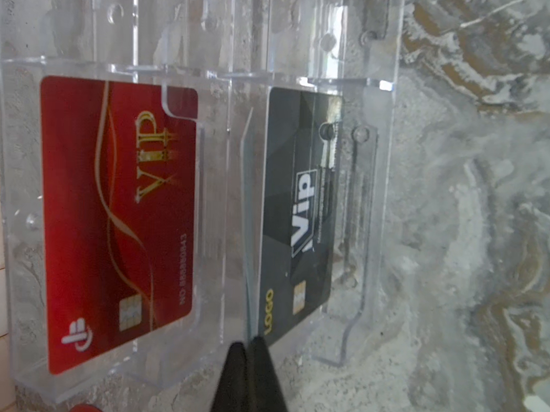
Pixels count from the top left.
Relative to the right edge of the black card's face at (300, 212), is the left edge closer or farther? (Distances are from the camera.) Closer
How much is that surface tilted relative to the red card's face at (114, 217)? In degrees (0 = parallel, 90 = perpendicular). 4 degrees
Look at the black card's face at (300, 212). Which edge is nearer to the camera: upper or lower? The upper edge
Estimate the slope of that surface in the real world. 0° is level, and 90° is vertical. 82 degrees
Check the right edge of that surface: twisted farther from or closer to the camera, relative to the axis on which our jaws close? Farther from the camera
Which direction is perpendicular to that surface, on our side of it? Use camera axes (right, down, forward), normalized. [0.83, 0.18, -0.52]
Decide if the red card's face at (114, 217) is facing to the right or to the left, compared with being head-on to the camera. To the right
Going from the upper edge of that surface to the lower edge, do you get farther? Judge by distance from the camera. Yes
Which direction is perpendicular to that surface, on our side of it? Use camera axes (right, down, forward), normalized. [0.80, 0.18, -0.58]
